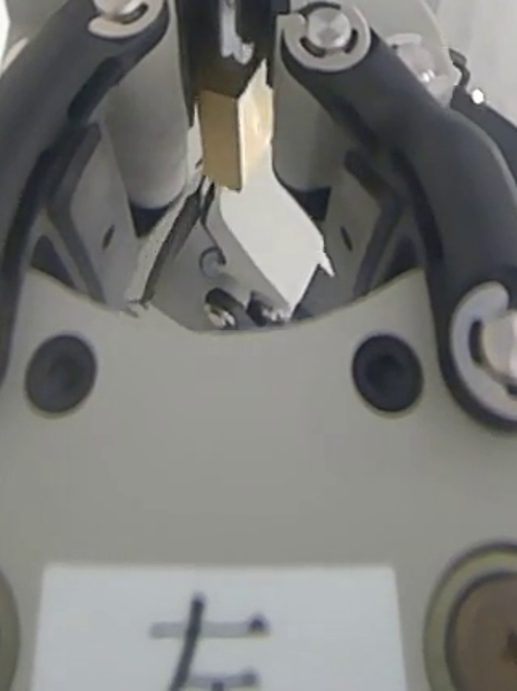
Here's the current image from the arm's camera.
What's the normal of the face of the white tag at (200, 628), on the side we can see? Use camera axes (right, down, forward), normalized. (0.02, -0.38, -0.92)
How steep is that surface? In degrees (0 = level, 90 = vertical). 81°
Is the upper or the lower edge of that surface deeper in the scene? the upper edge
